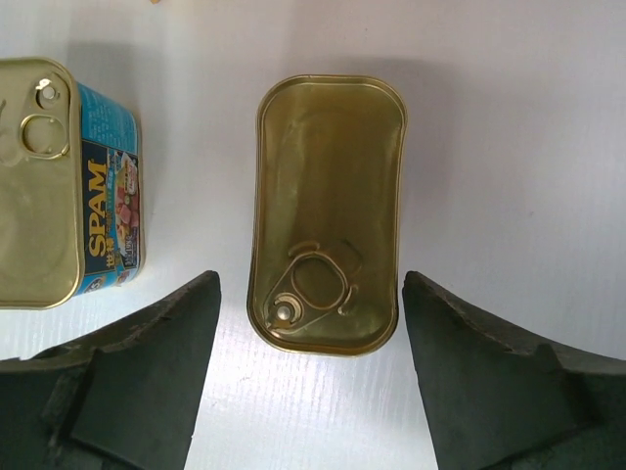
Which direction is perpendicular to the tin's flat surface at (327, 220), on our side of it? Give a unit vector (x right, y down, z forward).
[-0.15, 0.01, -0.99]
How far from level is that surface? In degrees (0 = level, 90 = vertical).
1°.
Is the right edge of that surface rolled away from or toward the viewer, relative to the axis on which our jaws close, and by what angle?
Toward by 9°.
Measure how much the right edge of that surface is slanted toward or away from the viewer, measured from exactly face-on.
Toward by 6°.
